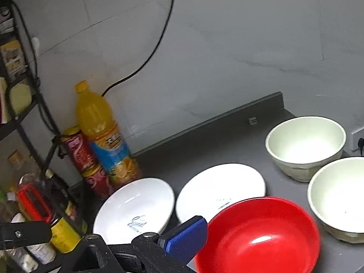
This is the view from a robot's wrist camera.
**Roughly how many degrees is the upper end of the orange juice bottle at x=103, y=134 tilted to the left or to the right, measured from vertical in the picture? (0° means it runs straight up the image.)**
to the left by 26°

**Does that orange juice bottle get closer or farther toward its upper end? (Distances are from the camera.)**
closer

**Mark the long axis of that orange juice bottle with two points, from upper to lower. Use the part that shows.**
x=80, y=82 and x=130, y=184

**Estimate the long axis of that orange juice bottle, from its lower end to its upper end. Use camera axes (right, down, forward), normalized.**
x=-0.38, y=-0.86, z=-0.35

